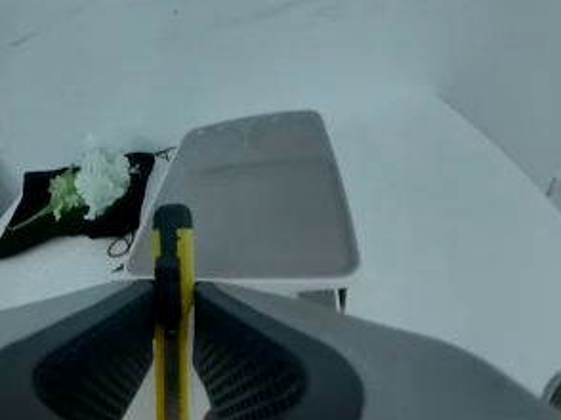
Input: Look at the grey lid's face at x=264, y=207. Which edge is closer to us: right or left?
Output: right
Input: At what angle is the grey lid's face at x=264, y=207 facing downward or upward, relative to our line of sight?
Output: 43 degrees up
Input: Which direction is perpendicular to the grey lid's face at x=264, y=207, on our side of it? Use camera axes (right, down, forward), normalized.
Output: [-0.16, -0.66, -0.74]
